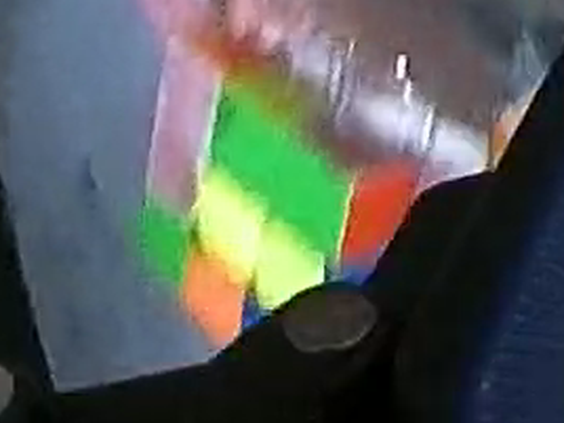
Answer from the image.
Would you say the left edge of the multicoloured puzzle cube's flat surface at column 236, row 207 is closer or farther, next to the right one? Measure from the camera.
Farther.

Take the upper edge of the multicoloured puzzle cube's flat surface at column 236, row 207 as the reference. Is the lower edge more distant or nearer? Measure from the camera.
More distant.

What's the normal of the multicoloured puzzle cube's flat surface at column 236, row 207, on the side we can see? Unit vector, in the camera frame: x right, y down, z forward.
(-0.75, 0.23, -0.62)

